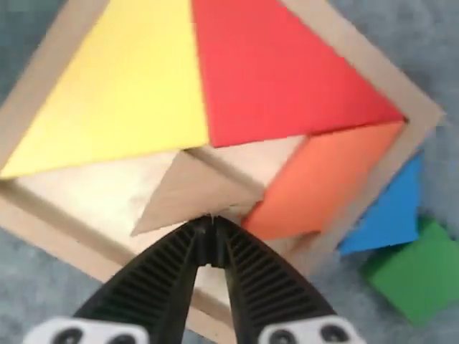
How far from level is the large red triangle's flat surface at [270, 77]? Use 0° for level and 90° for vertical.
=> 4°.
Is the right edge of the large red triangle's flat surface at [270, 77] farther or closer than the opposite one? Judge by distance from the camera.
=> Farther.
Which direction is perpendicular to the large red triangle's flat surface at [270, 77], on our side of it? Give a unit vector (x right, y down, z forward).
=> (0.15, 0.25, -0.96)
